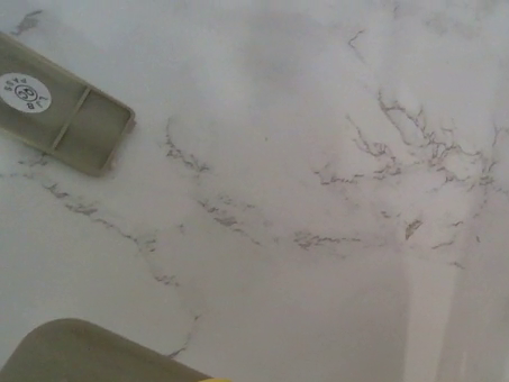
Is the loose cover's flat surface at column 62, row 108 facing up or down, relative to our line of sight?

Up

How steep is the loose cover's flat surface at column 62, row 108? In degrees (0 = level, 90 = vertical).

1 degree

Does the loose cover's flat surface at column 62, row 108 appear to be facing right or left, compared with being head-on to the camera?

Right

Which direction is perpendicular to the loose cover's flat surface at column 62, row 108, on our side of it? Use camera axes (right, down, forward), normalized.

[0.45, -0.30, -0.84]

